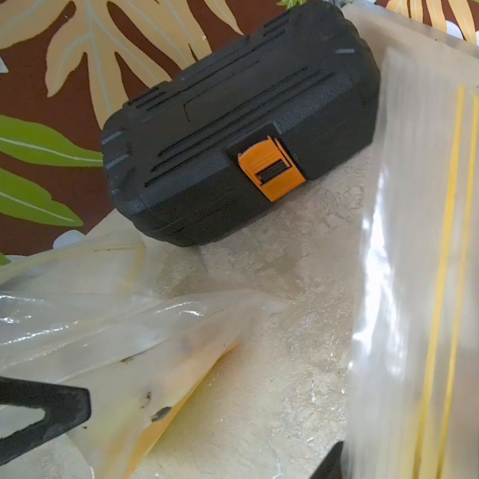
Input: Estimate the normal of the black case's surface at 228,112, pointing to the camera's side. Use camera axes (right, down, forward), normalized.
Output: (-0.57, -0.46, -0.68)
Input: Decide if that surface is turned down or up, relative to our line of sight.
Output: up
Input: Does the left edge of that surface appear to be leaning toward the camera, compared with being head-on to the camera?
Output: no
